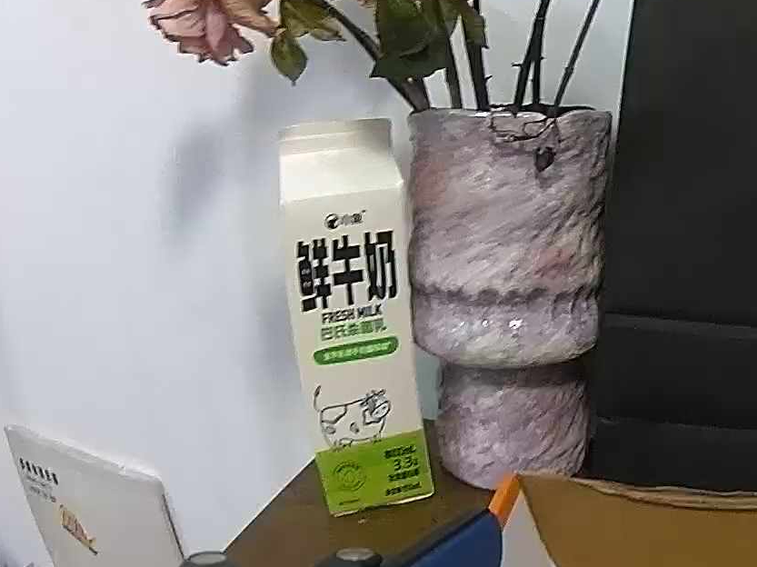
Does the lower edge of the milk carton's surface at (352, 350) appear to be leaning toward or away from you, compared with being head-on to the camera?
Away from me
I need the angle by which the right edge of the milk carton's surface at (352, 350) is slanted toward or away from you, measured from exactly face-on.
7° away from me
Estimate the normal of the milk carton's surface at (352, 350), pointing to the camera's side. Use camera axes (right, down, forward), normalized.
x=0.14, y=0.23, z=-0.96
